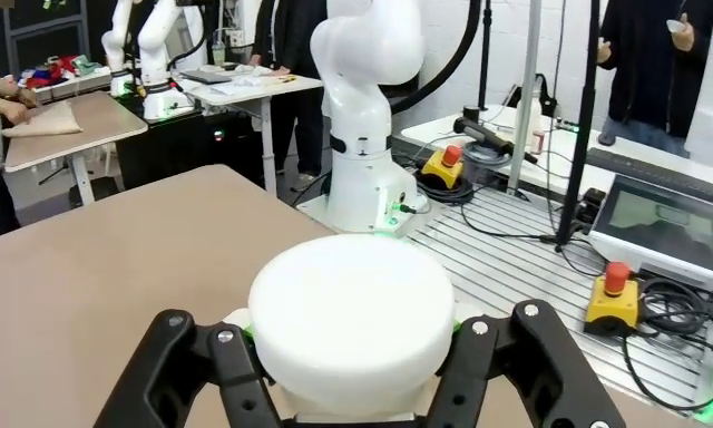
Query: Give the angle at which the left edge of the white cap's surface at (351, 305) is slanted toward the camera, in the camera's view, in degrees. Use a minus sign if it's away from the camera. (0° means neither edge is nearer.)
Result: -8
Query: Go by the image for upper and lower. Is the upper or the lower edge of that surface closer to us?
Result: The lower edge.
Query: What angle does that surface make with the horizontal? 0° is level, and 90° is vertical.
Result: 6°.
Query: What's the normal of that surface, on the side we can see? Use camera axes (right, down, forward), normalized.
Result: [-0.09, -0.83, -0.55]
